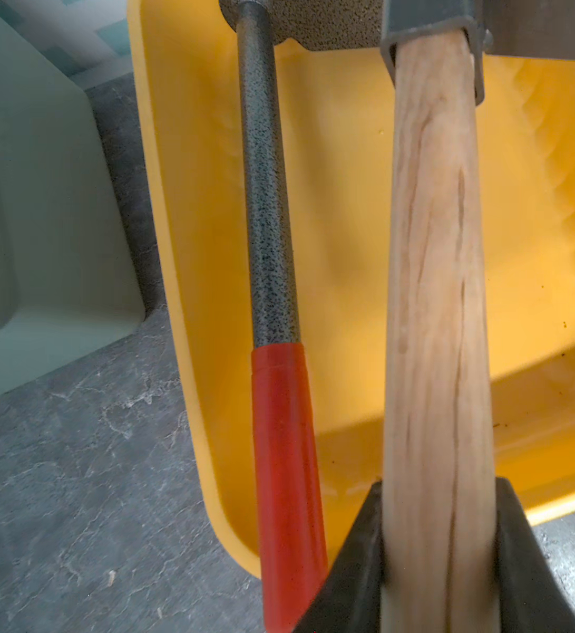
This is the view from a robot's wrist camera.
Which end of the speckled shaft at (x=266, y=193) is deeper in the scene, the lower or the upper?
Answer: upper
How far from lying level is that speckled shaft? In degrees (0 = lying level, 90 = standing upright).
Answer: 5 degrees
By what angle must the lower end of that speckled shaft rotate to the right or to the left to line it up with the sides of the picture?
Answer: turn it left by 5 degrees
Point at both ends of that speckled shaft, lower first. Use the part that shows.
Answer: (x=279, y=344) and (x=251, y=1)
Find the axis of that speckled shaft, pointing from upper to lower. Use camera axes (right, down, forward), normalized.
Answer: (0.09, 0.96, -0.26)
